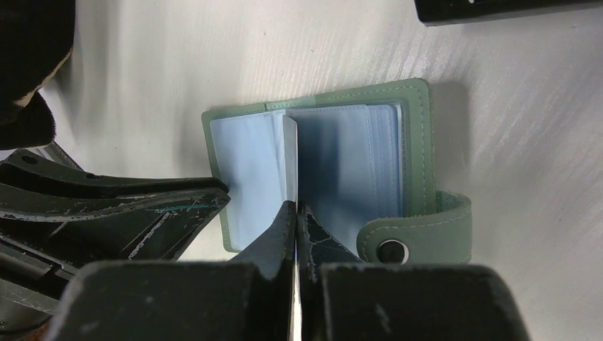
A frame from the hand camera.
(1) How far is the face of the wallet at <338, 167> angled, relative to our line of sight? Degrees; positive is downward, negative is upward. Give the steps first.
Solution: Normal (right, down, forward): x=-0.63, y=0.17, z=-0.76
Result: 11
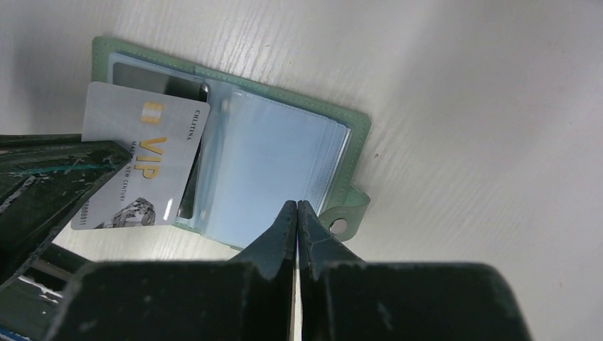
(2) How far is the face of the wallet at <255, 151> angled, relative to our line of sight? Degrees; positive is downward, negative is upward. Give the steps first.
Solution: Normal (right, down, forward): x=-0.12, y=0.31, z=-0.94
Result: 15
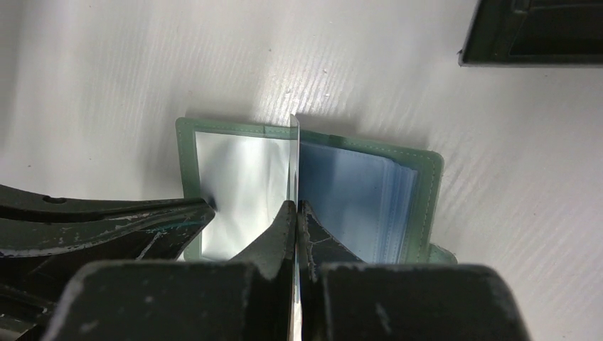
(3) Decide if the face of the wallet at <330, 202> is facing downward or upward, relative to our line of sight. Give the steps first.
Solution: Normal (right, down, forward): x=-0.29, y=0.21, z=-0.93
Result: down
